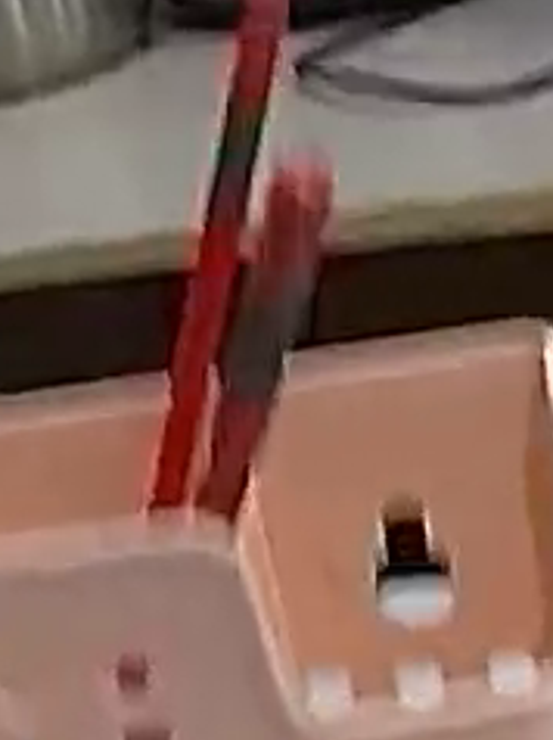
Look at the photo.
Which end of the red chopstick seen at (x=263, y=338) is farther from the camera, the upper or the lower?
Lower.
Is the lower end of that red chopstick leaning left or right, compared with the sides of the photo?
Left.
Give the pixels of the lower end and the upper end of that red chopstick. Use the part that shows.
(x=215, y=518) and (x=312, y=158)
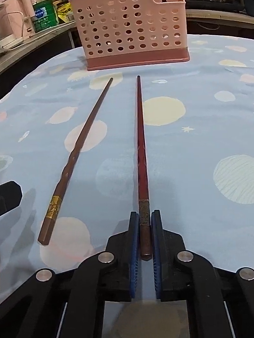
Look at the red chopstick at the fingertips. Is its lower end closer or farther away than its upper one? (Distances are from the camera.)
Closer.
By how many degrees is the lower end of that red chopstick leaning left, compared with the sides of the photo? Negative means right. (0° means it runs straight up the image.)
-3
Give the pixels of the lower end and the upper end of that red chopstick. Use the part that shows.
(x=146, y=260) and (x=138, y=76)
